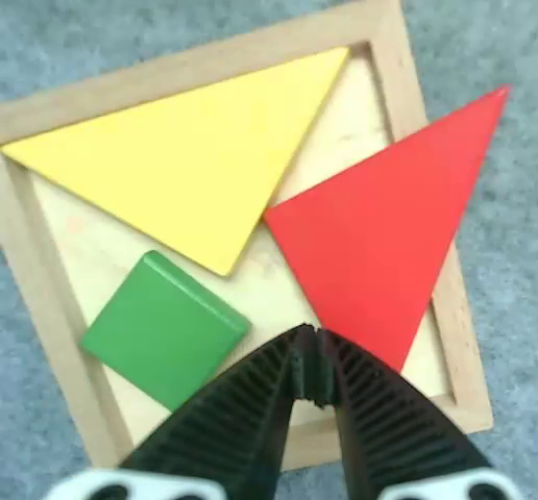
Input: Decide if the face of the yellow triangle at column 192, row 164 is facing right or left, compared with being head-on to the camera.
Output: left
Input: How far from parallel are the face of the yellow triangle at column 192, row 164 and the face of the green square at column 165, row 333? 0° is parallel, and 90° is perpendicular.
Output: 4°
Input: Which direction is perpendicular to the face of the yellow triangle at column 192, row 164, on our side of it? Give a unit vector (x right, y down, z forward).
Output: [-0.21, 0.14, -0.97]
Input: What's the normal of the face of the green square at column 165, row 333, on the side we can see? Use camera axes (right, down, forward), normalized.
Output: [-0.21, 0.20, -0.96]
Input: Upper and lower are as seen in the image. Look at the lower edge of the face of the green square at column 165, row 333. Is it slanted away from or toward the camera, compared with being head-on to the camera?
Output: away from the camera
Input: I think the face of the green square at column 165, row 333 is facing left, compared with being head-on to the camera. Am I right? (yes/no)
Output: yes
